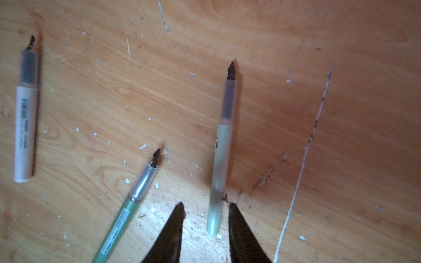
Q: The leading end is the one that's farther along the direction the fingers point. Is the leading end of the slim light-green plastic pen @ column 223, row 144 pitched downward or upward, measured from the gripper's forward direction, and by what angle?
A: 68° upward
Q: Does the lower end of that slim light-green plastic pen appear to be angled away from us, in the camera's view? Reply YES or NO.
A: YES
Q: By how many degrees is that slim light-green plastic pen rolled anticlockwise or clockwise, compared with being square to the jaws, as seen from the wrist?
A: 8° clockwise
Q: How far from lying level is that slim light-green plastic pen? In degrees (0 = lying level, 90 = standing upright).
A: 2°
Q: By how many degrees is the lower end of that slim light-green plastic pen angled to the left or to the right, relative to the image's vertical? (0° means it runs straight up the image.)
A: 7° to the left
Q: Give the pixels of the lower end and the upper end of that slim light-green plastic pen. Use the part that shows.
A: column 211, row 236 and column 234, row 61
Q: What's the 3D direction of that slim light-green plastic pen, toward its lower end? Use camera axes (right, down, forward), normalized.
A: x=-0.13, y=0.99, z=0.10
